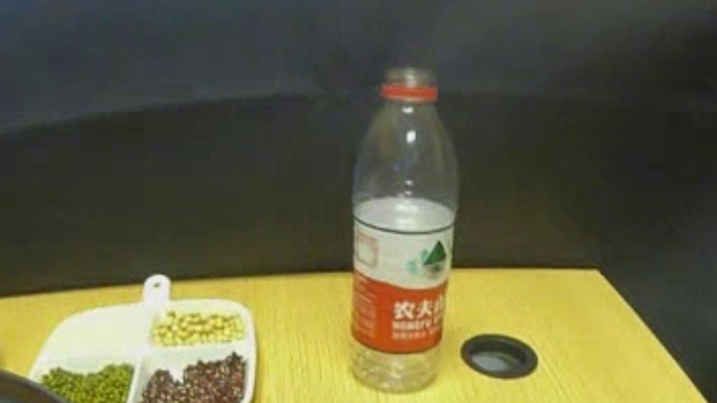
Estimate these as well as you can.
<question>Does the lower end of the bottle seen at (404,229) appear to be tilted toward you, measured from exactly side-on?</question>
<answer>nope</answer>
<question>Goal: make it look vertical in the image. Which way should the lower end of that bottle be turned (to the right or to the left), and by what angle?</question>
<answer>turn it 3 deg to the right</answer>
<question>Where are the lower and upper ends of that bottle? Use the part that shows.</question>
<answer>(392,391) and (407,67)</answer>
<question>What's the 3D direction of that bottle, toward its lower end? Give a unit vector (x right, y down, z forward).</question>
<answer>x=-0.02, y=0.98, z=0.18</answer>
